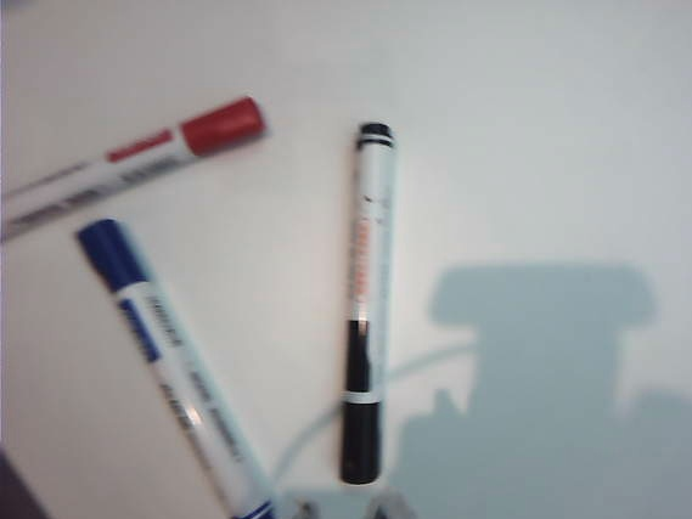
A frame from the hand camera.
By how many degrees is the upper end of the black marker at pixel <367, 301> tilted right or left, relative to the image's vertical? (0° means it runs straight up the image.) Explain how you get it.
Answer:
Ends: upper <375, 123>; lower <359, 483>
Result: Right by 2°.
